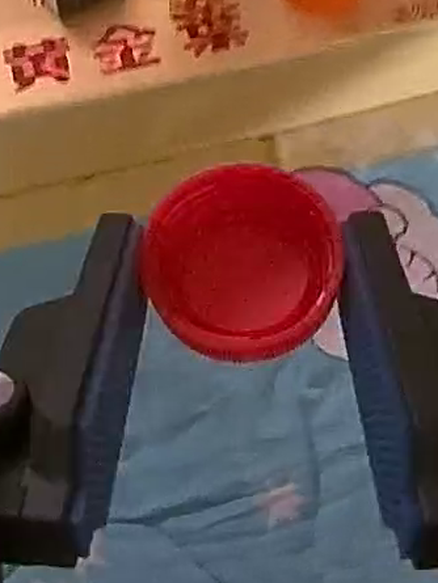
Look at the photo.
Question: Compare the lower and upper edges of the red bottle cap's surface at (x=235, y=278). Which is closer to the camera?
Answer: Lower.

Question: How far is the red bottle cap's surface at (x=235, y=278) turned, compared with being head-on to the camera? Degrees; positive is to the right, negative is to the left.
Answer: 8

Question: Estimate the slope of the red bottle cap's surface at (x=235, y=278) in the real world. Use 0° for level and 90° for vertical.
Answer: 10°.

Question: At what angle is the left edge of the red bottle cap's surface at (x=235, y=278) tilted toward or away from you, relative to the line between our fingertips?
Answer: Toward by 7°.

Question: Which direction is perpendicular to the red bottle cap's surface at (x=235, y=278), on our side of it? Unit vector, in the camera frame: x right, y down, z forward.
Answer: [0.11, -0.30, -0.95]

